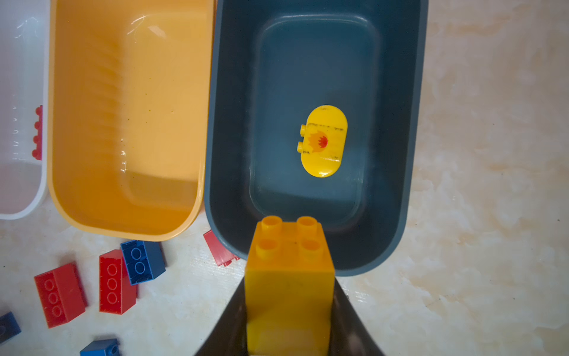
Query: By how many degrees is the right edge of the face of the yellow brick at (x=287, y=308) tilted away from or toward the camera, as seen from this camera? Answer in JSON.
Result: {"direction": "none", "degrees": 0}
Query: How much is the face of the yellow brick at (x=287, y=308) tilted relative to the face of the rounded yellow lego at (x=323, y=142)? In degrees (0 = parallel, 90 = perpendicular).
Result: 11 degrees
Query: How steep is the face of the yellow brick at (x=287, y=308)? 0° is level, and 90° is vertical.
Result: 11 degrees
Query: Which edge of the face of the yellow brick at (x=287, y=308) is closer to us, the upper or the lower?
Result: upper
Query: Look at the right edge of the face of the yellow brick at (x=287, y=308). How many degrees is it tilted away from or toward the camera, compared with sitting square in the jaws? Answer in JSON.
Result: {"direction": "none", "degrees": 0}
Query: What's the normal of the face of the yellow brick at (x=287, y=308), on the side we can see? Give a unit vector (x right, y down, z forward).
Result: x=-0.01, y=0.21, z=-0.98
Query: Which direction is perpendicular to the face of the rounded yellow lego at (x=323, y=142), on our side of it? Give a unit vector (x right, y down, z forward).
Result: x=-0.12, y=0.07, z=-0.99
